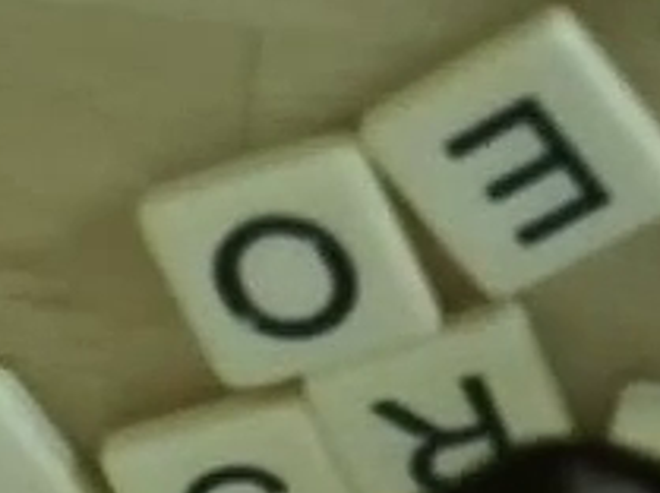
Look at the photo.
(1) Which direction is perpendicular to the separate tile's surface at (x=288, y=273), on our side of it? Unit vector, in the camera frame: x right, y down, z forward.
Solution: [-0.08, 0.56, -0.82]
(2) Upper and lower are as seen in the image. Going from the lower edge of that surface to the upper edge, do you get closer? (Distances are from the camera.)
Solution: Yes.
